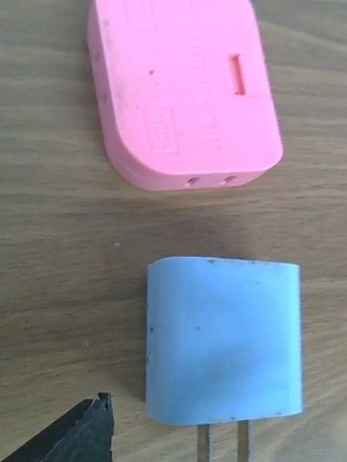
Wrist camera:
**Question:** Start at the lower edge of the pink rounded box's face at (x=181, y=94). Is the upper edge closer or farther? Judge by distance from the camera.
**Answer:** Farther

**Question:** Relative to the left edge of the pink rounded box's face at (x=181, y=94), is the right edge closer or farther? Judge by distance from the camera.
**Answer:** Farther

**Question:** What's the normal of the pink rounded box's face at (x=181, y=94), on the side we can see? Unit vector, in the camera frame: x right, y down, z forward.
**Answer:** x=0.34, y=-0.21, z=-0.92

